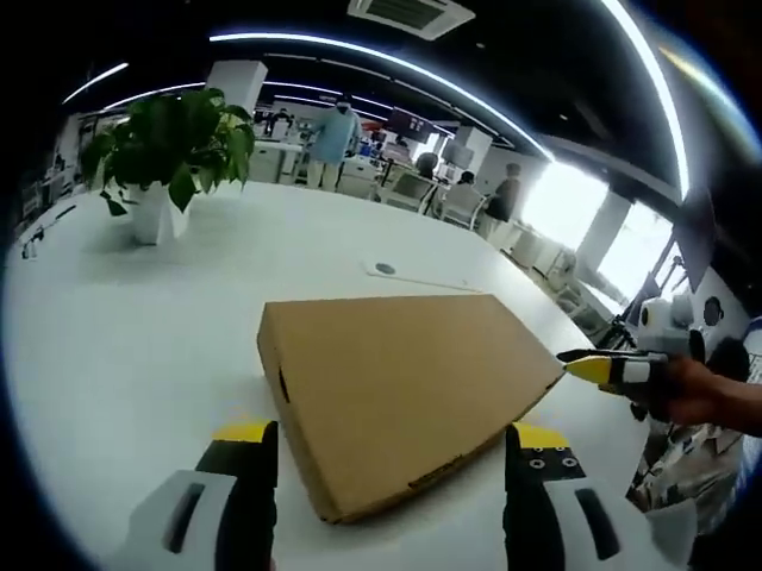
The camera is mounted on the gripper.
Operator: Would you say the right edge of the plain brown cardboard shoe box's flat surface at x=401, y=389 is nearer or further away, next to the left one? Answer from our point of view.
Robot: further away
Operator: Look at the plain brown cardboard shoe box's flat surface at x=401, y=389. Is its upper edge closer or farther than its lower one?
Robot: farther
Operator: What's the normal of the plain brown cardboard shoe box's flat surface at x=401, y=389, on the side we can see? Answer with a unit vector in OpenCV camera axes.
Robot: [0.31, -0.81, -0.50]
